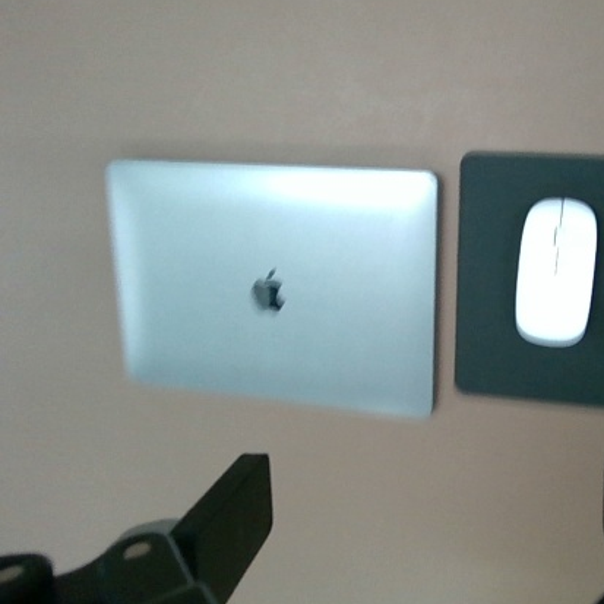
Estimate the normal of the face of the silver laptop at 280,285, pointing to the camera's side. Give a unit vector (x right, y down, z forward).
x=-0.45, y=0.25, z=-0.86
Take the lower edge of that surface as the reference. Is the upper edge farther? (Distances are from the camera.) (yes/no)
no
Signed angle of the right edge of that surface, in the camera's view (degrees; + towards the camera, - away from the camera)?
29
